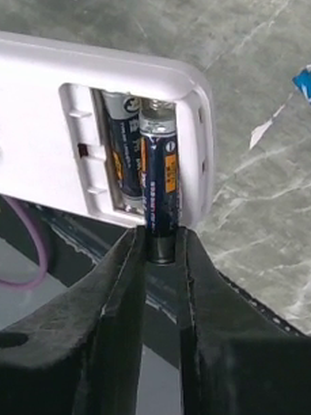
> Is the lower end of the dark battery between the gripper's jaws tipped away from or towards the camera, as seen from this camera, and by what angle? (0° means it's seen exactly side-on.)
27 degrees away
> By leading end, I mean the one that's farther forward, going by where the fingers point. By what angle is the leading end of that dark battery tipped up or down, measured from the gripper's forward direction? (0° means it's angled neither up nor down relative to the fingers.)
65 degrees up
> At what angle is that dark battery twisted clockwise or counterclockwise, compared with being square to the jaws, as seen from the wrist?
1 degree counterclockwise
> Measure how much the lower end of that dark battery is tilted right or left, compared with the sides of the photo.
3 degrees right
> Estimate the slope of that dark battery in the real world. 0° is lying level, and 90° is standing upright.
3 degrees
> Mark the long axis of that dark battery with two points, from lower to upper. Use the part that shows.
[164, 263] and [156, 100]
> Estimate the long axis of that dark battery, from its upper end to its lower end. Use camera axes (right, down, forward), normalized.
[0.05, 0.87, 0.49]
